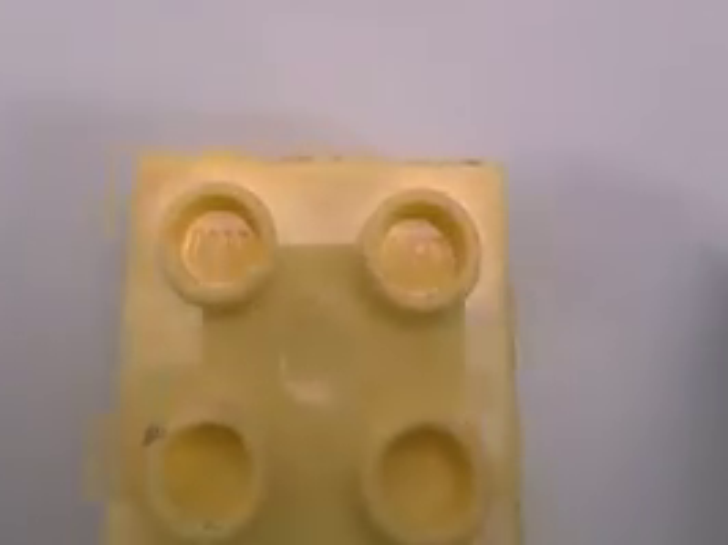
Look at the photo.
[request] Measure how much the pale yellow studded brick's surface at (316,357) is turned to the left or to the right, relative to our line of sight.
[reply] 3 deg right.
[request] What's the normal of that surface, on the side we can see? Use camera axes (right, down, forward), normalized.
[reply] x=0.10, y=-0.10, z=-0.99
